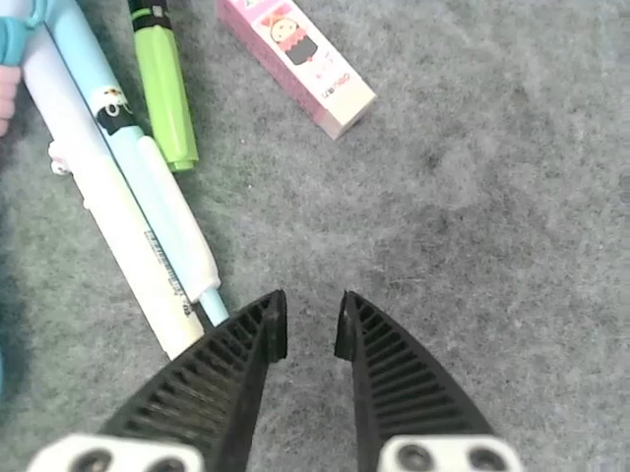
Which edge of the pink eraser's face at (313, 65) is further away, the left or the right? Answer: the right edge
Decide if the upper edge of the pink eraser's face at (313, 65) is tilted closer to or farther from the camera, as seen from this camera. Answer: farther from the camera
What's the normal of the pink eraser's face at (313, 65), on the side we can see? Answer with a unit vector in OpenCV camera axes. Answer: x=0.16, y=-0.09, z=-0.98
